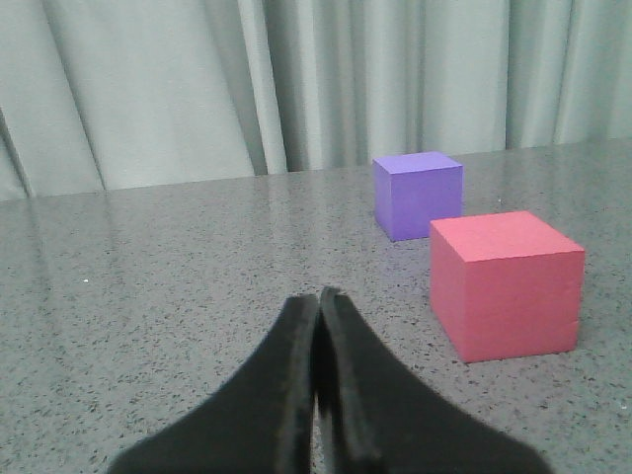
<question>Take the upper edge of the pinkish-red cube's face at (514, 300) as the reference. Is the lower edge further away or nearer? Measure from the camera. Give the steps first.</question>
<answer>Normal (right, down, forward): x=0.03, y=0.38, z=-0.93
Result: further away</answer>
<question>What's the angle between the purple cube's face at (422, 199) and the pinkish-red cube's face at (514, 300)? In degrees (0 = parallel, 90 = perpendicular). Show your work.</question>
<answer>Normal (right, down, forward): x=0.12, y=0.38, z=-0.92
Other normal: x=0.03, y=0.38, z=-0.93
Result: 5°</answer>
